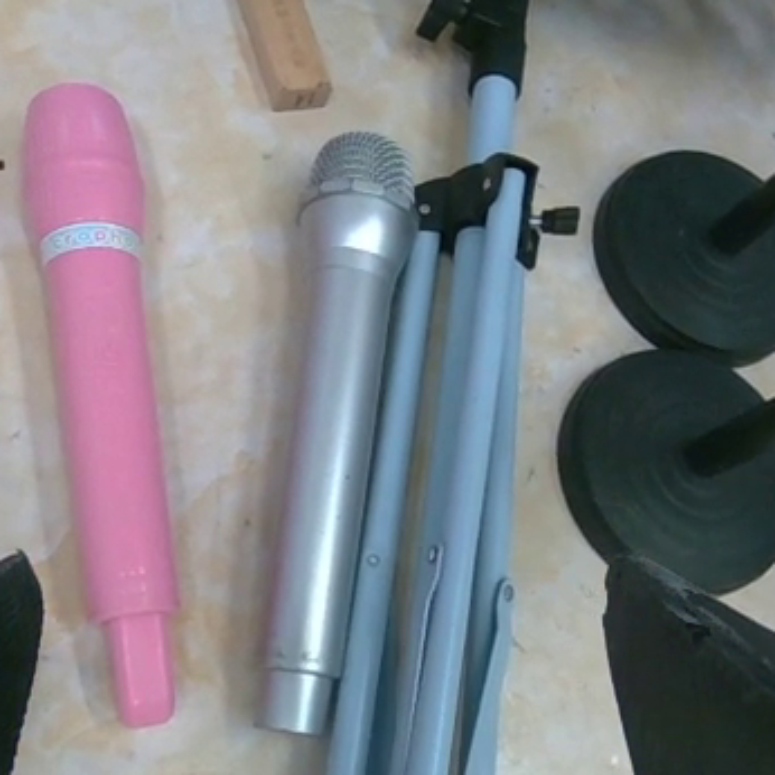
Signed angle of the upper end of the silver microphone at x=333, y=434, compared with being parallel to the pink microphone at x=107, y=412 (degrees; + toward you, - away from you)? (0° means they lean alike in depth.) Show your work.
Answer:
Ends: upper x=371, y=133; lower x=295, y=732
Axis, lower to upper (right, down, forward): [0.10, -0.93, 0.34]
Other ends: upper x=66, y=84; lower x=149, y=726
Other axis, lower to upper: [-0.18, -0.95, 0.25]
Result: -4
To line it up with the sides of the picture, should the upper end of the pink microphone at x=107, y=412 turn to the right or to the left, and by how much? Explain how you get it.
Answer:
Ends: upper x=66, y=84; lower x=149, y=726
Result: Turn it right by 7 deg
